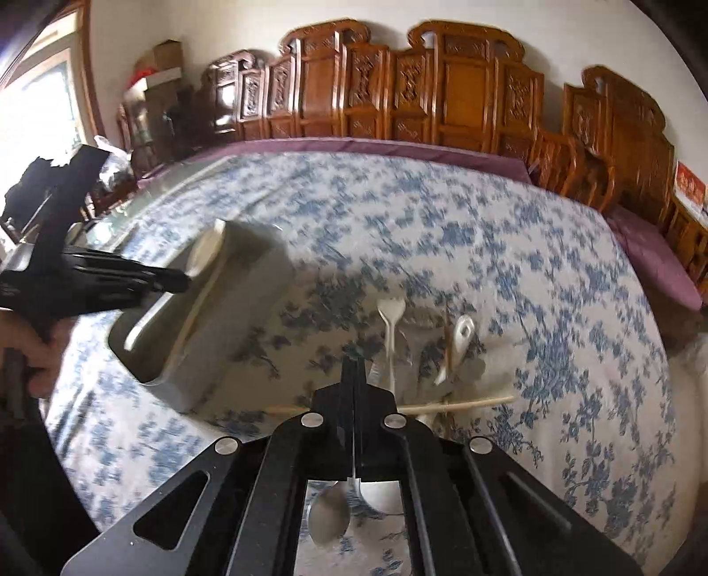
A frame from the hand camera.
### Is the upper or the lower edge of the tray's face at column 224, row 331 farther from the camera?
Lower.

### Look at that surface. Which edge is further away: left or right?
Right.

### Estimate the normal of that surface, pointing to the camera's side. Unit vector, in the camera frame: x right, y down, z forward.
[0.92, 0.25, -0.31]

